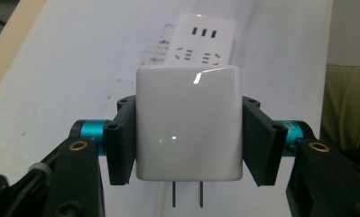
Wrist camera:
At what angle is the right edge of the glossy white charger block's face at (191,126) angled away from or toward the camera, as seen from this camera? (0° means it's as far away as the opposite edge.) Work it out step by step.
Normal (right, down, forward): [0.03, -0.02, -1.00]
Result: Away by 5 degrees

